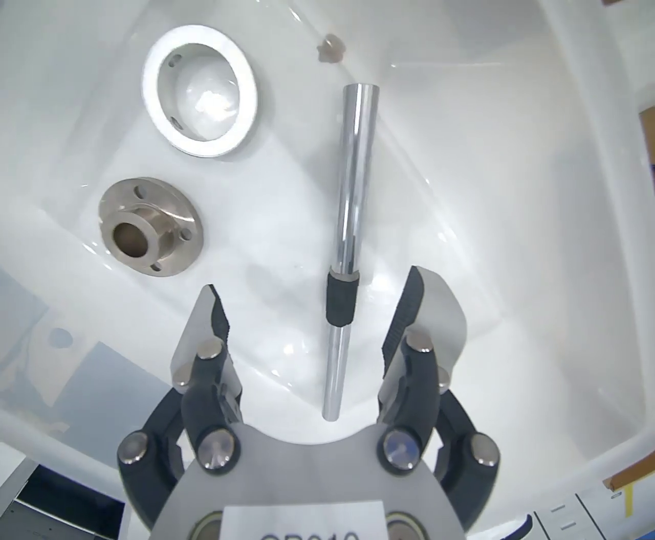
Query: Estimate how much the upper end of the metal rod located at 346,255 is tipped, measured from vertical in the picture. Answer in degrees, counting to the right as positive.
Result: 6
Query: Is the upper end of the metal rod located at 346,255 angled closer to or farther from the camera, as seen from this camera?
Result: Closer to the camera
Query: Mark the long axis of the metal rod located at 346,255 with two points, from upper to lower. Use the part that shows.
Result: 362,83 and 329,421
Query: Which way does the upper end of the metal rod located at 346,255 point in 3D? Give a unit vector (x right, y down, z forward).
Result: x=0.06, y=-0.88, z=-0.47
